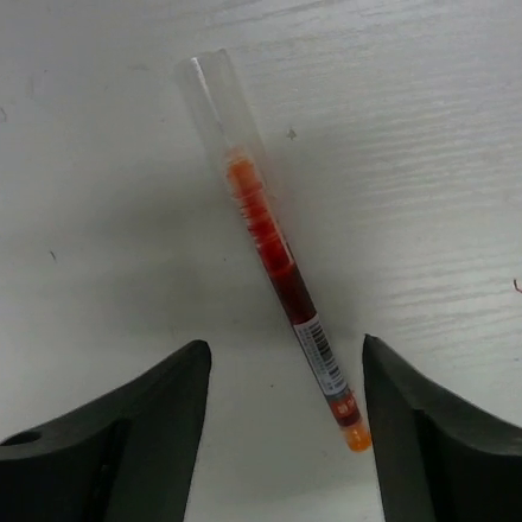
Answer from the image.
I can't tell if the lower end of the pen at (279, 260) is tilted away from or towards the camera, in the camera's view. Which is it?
Away from the camera.
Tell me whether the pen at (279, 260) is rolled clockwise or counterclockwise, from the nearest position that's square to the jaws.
Counterclockwise.
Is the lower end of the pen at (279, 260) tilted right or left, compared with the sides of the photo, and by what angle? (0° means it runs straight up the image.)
Right by 23°.
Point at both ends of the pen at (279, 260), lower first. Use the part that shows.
(359, 451) and (193, 57)
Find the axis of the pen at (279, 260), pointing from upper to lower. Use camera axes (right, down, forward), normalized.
[0.39, 0.90, 0.21]
